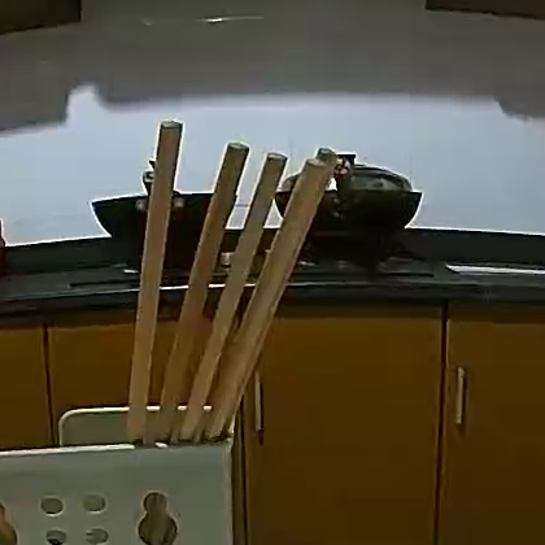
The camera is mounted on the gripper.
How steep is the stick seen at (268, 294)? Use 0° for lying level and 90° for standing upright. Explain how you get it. Ends: upper (325, 152); lower (214, 439)
Axis, lower to upper (right, down, forward): (0.33, -0.87, -0.37)
Up: (-0.01, -1.00, -0.04)
Result: 62 degrees
